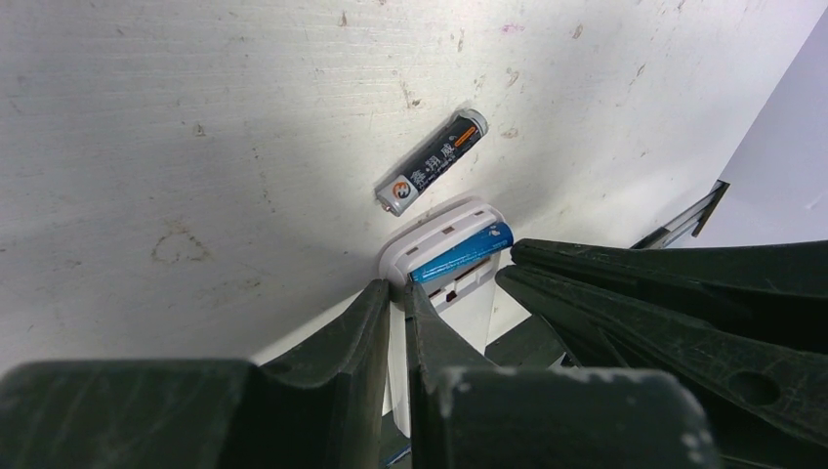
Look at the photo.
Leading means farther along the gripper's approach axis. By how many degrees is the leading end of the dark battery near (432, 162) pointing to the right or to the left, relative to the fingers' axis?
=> 46 degrees to the right
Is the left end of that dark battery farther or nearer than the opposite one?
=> nearer
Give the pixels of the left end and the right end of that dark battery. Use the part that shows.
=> (385, 208) and (480, 115)
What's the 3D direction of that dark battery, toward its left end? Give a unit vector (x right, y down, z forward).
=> [-0.69, 0.70, -0.19]
